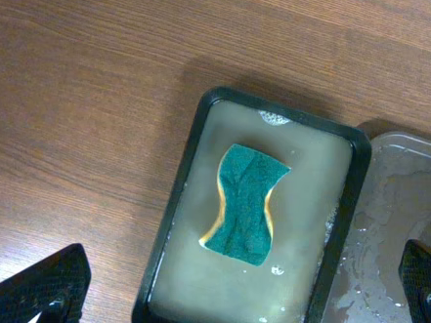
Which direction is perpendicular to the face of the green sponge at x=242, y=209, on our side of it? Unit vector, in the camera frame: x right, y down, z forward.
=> (-0.04, -0.06, -1.00)
